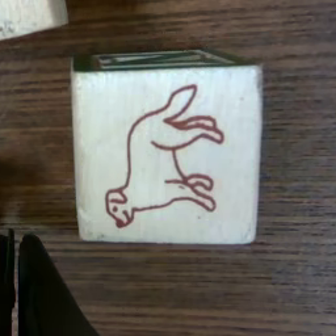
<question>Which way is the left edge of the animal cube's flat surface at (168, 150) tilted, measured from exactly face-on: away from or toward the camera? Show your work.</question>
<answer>Normal (right, down, forward): [0.18, 0.35, -0.92]
Result: toward</answer>
